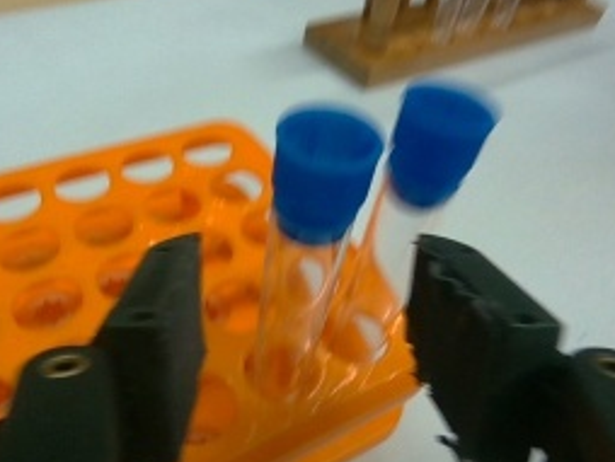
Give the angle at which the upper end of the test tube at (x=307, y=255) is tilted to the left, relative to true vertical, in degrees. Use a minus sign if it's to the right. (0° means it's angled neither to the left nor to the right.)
-1
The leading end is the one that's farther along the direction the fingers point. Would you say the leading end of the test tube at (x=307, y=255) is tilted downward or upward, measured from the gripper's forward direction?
Downward.
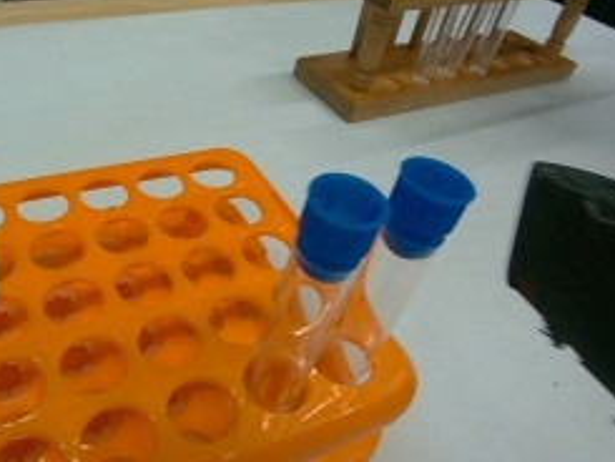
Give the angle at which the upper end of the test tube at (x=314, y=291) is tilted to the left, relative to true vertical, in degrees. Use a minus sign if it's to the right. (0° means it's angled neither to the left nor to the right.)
-1
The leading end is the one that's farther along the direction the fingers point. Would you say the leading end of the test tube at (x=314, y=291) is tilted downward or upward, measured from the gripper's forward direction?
Downward.
